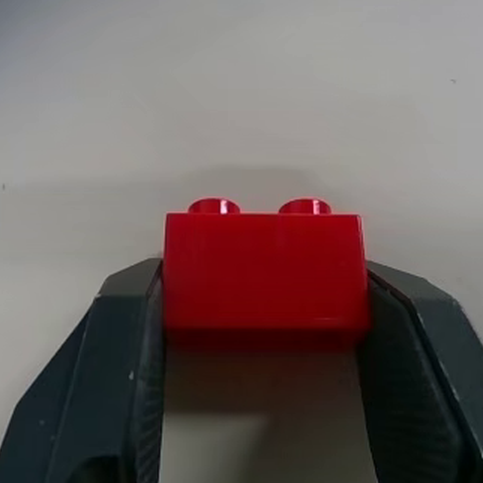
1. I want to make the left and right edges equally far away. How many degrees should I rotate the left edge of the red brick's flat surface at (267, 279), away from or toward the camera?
Turn it away from the camera by 3 degrees
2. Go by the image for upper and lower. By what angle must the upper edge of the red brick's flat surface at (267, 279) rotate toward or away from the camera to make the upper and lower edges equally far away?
Turn it toward the camera by 18 degrees
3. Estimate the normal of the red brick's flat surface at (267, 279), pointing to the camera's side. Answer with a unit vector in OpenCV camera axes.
(0.00, -0.36, -0.93)
